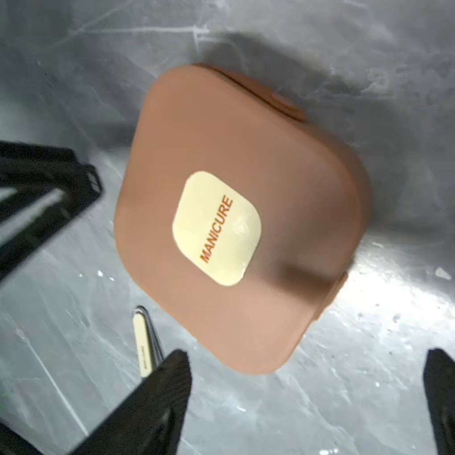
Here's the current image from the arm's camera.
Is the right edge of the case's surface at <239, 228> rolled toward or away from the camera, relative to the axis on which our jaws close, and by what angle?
Toward by 21 degrees

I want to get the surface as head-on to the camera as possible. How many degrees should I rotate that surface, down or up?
Turn it up by 18 degrees

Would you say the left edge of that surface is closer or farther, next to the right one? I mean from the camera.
Farther

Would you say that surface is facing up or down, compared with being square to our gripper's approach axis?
Up

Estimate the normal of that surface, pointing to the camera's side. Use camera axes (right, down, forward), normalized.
(-0.54, 0.27, -0.80)

